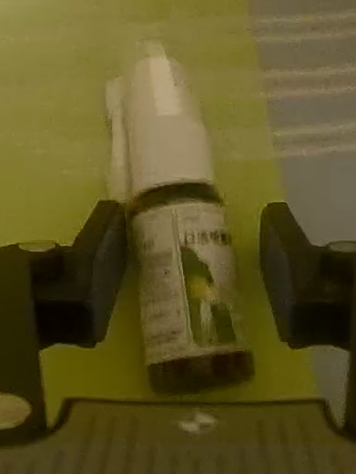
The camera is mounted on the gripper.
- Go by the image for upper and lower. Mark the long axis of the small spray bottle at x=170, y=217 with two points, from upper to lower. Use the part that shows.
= x=139, y=43 and x=204, y=388
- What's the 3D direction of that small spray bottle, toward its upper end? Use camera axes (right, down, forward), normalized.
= x=-0.17, y=-0.89, z=0.42
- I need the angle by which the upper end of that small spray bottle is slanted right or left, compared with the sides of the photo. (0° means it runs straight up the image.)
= Left by 11 degrees
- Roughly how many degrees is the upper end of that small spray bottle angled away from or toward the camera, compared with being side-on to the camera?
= Away from the camera by 28 degrees
